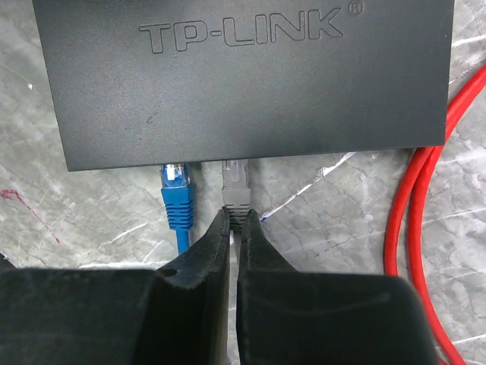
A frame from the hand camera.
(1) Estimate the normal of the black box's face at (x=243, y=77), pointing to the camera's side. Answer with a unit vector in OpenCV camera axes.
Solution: [-0.05, 0.22, -0.97]
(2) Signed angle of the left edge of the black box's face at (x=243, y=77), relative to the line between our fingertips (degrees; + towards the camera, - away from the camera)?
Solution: -1
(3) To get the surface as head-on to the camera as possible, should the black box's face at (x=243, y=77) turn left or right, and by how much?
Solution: turn it right by 3°
